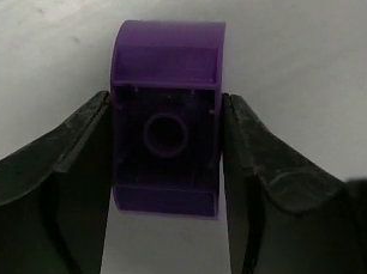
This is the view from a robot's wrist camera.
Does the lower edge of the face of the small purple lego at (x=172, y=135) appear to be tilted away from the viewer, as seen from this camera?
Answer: yes
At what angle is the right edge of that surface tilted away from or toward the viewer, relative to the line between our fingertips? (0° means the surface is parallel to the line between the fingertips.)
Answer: 3° toward the viewer
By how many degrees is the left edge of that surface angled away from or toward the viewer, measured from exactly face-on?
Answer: 5° away from the viewer
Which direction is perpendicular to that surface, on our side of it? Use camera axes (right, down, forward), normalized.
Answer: (-0.07, 0.29, -0.96)
